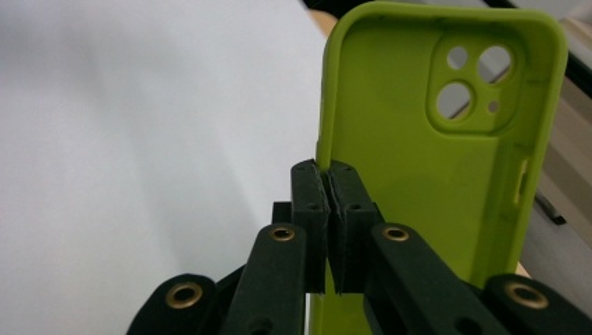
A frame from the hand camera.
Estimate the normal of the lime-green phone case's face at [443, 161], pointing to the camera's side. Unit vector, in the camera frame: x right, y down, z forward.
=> (-0.10, 0.20, -0.97)
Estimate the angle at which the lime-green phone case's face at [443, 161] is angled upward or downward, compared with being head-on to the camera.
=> 11 degrees downward
